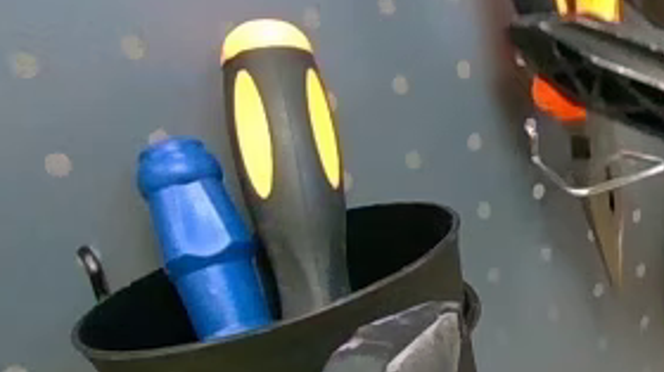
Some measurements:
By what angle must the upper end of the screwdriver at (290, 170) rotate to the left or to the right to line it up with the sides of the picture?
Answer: Turn it 12 degrees to the right
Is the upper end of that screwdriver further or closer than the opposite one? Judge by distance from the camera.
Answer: Further
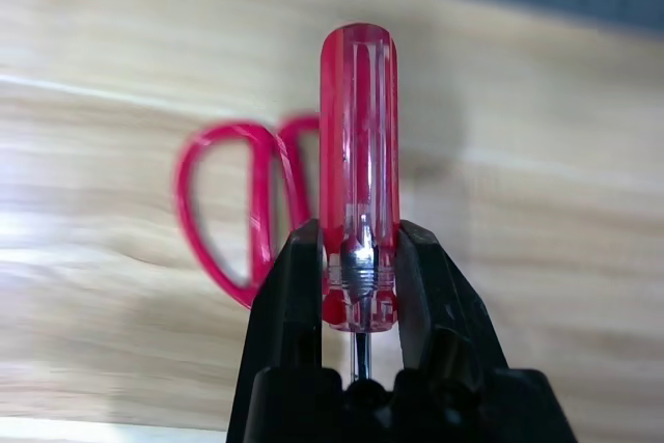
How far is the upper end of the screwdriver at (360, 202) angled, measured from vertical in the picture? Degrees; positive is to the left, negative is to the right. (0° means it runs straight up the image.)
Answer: -1
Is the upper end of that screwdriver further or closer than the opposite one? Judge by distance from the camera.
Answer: Further
